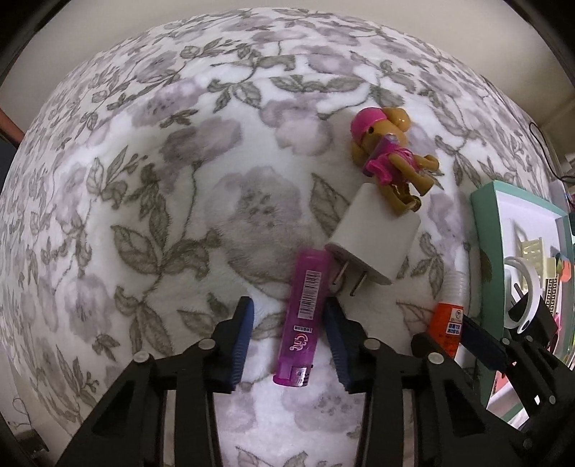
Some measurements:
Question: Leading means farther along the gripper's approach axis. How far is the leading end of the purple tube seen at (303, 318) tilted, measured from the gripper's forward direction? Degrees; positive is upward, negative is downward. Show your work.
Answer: Ends: upper (317, 249); lower (288, 386)
Axis, lower to upper (right, down, forward): x=0.20, y=-0.95, z=0.23
Fingers: x=-0.01, y=-0.20, z=0.98
Result: 65

